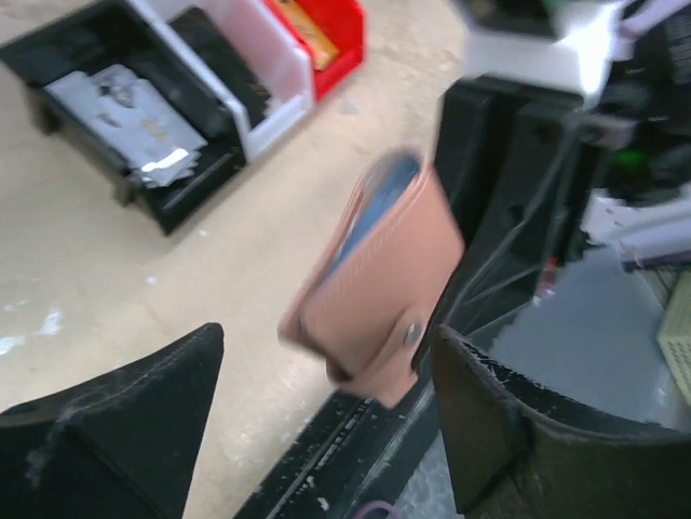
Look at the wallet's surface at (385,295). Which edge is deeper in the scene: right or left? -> the right edge
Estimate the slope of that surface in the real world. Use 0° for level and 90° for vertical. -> 38°
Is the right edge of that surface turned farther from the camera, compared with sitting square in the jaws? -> yes
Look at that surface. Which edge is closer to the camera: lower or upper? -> the upper edge
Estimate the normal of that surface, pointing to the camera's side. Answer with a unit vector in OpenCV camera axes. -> x=0.69, y=0.38, z=-0.61
